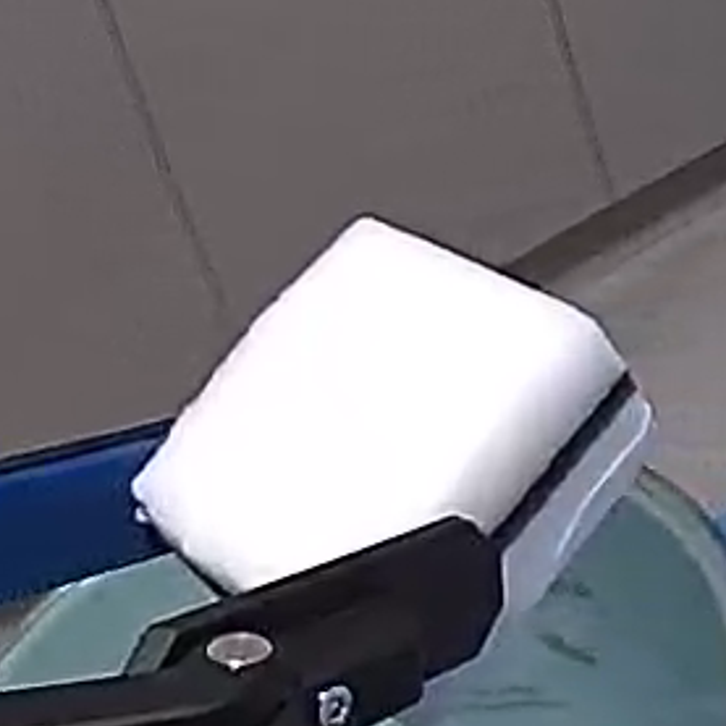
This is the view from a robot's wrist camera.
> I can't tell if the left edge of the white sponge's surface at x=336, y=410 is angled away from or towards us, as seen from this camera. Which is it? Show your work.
Normal (right, down, forward): (-0.47, -0.61, -0.64)
Result: away from us
